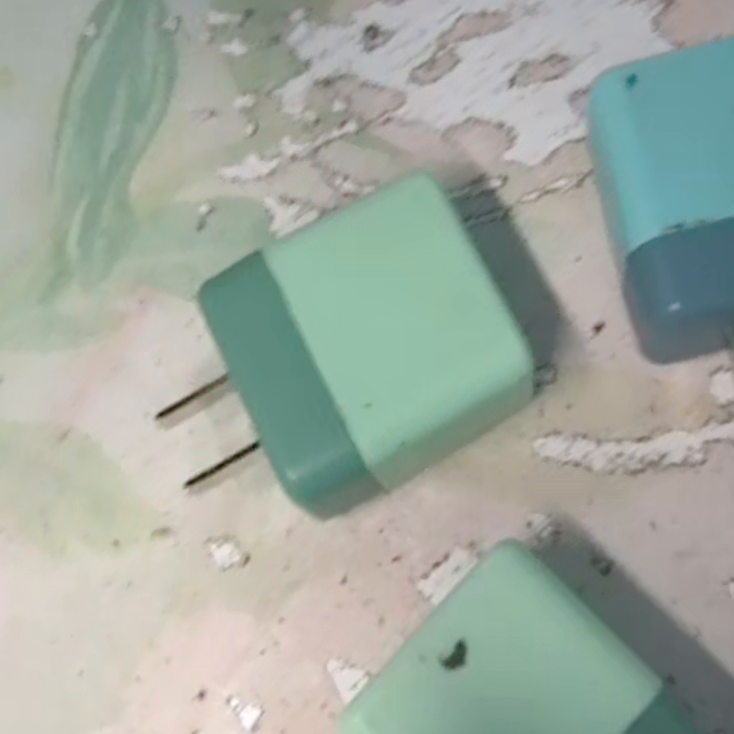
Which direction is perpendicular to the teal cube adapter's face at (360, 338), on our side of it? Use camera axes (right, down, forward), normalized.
[-0.14, -0.25, -0.96]
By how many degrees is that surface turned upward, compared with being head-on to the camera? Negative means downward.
16
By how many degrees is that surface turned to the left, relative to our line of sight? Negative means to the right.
9
